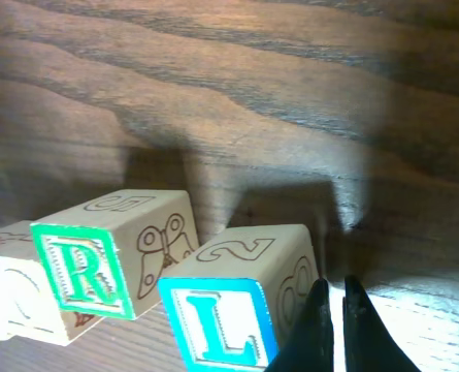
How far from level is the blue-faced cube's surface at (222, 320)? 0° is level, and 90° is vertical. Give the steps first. Normal (right, down, forward): x=-0.49, y=0.29, z=-0.82
Up: x=-0.53, y=0.29, z=-0.79
Result: 3°.
